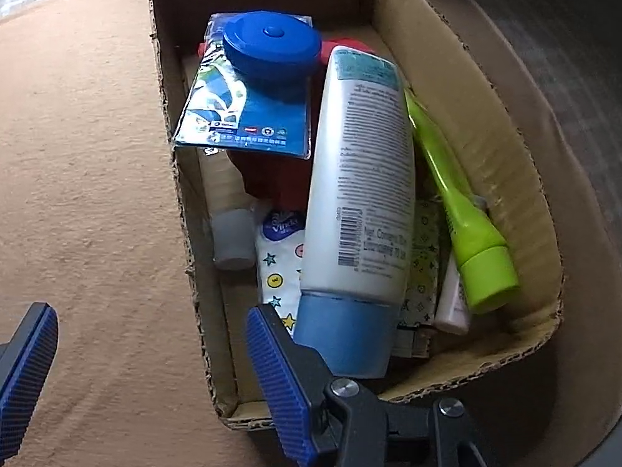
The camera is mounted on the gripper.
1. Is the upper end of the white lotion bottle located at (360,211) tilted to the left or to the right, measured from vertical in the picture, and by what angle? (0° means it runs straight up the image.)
Right by 4°
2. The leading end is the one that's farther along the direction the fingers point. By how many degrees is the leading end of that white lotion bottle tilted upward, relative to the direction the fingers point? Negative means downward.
62
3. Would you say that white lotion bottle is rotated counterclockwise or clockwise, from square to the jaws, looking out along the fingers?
CW
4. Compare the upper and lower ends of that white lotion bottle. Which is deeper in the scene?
Upper
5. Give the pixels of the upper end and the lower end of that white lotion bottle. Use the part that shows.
(360,46) and (335,375)
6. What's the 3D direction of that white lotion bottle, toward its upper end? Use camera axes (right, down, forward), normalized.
x=0.13, y=-0.96, z=0.24
